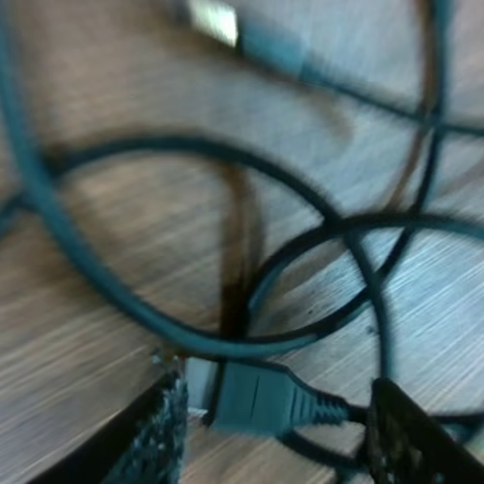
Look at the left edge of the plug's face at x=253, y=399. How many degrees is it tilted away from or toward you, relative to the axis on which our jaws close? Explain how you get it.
Normal (right, down, forward): [0.21, 0.01, -0.98]
Line between the fingertips: [1.00, 0.01, -0.09]
Result: Toward me by 18 degrees.
